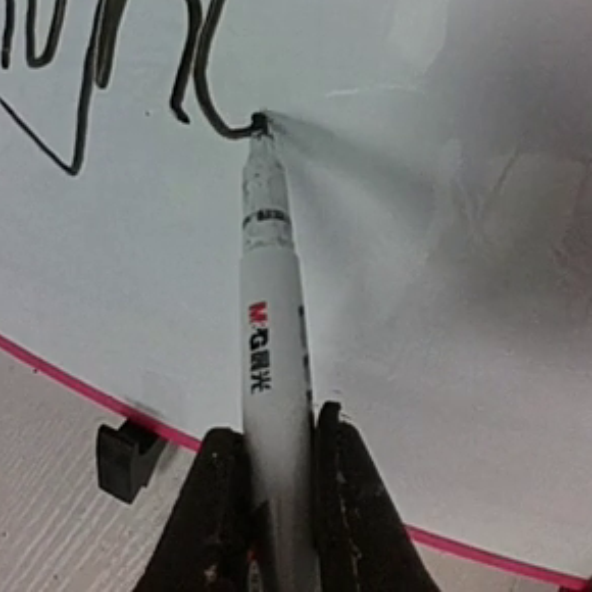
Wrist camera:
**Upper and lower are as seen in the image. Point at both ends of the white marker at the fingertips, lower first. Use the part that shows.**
(290,591) and (262,133)

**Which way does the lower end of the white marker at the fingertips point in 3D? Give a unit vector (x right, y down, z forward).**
(0.07, 0.83, -0.55)

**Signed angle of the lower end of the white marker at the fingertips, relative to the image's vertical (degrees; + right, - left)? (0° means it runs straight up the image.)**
4

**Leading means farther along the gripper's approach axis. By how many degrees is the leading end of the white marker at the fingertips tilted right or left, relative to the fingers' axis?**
3 degrees left

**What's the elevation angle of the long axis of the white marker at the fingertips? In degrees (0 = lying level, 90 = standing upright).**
19 degrees

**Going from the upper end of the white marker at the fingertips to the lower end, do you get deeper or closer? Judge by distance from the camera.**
closer

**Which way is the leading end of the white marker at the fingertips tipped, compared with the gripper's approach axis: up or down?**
up

